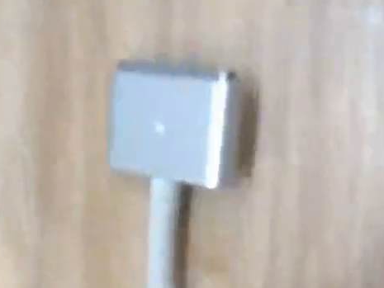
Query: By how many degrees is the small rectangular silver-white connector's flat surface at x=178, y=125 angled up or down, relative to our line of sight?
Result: down by 2°
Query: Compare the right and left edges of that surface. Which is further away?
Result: the left edge
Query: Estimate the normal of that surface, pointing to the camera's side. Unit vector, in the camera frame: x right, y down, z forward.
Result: [-0.43, 0.05, -0.90]
